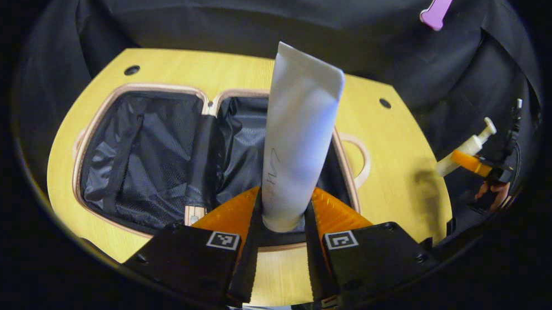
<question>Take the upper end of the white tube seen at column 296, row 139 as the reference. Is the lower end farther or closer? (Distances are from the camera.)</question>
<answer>farther</answer>
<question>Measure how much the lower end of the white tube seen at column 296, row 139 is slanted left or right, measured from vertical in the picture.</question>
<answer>11 deg left</answer>
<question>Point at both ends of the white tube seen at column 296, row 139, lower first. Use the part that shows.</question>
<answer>column 276, row 231 and column 312, row 45</answer>
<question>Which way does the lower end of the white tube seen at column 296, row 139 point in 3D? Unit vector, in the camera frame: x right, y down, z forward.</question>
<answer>[-0.09, 0.81, 0.58]</answer>
